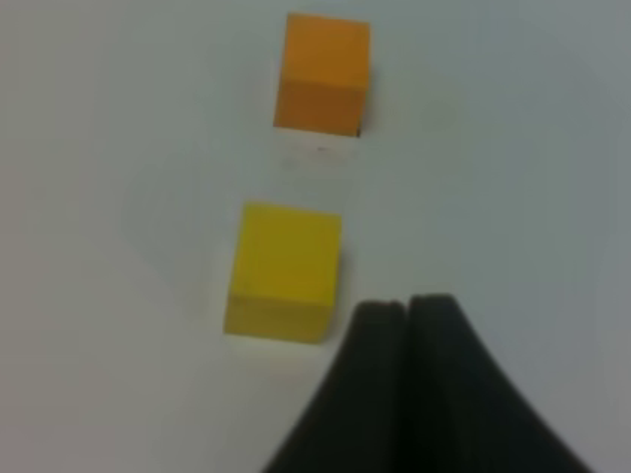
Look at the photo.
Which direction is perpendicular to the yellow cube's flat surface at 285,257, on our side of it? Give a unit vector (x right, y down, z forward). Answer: [0.19, -0.39, -0.90]
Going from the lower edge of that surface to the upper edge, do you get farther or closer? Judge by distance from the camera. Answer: Farther.
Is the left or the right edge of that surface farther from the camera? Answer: Right.
